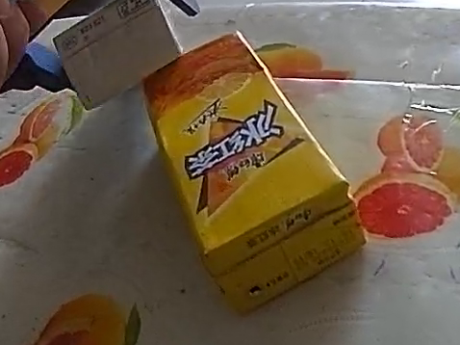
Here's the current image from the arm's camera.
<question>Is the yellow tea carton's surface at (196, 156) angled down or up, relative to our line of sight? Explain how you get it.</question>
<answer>Normal (right, down, forward): [-0.33, -0.71, -0.62]
Result: up</answer>
